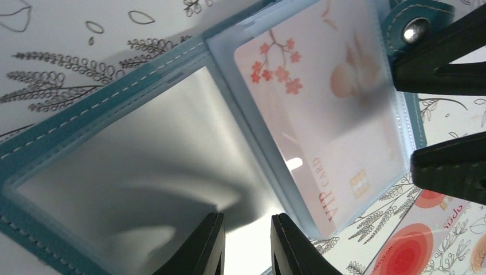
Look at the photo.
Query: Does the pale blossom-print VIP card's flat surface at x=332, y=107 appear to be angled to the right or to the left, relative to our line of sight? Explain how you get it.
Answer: Normal (right, down, forward): (0.39, 0.22, -0.89)
Result: To the right
